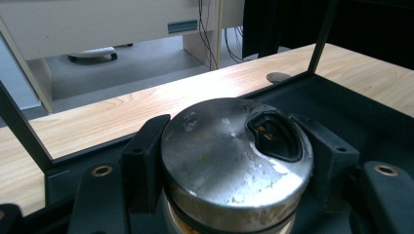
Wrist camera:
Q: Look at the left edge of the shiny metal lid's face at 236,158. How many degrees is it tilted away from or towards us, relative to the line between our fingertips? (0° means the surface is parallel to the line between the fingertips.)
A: 1° away
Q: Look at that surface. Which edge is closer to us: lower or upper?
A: lower
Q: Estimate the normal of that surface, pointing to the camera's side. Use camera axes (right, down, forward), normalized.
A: x=-0.01, y=-0.77, z=-0.64
